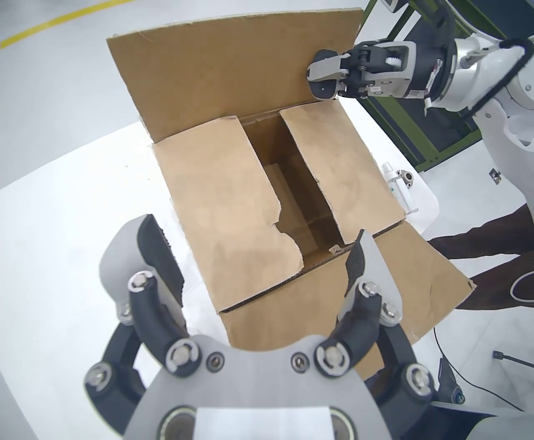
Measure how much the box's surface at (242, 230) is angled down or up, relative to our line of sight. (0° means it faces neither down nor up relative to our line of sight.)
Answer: Up by 13°.
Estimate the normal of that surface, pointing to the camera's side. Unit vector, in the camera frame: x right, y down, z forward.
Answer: (0.18, -0.27, -0.95)
